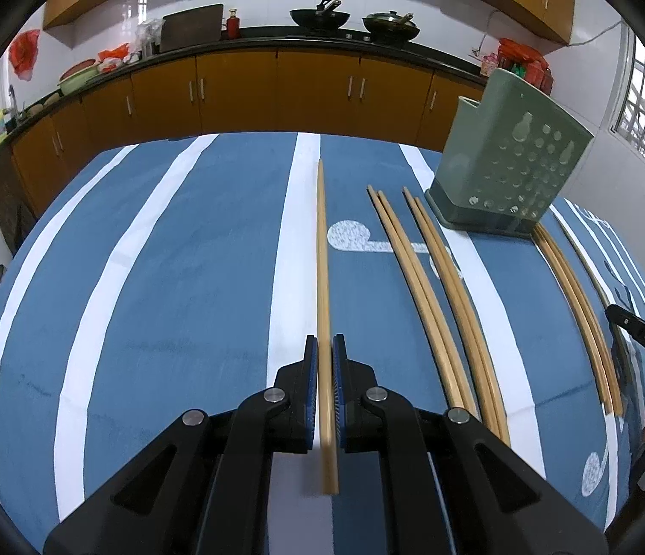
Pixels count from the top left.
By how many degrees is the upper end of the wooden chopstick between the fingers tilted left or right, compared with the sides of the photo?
Left by 2°

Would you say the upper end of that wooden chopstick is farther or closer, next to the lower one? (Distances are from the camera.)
Farther

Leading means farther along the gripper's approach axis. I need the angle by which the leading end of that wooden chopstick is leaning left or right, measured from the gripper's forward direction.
Left by 2°

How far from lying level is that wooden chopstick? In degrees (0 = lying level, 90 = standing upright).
1°

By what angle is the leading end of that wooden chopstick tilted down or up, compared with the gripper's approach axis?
Up by 36°

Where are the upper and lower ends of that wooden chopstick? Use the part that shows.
(319, 159) and (329, 494)

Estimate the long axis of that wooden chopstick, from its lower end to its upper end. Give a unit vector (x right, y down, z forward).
(-0.02, -0.78, 0.63)

